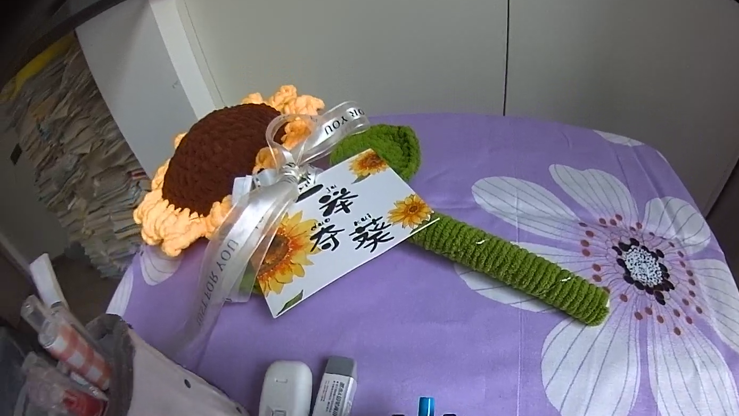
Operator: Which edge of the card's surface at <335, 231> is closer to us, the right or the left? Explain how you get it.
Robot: Normal (right, down, forward): x=-0.20, y=-0.66, z=-0.72
Result: Right.
